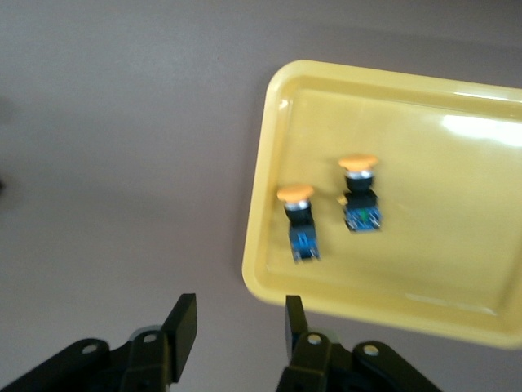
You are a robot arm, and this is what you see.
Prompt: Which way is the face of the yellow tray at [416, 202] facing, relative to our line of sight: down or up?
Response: down

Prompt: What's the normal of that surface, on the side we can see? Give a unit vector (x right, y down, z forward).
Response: (-0.13, 0.23, -0.96)

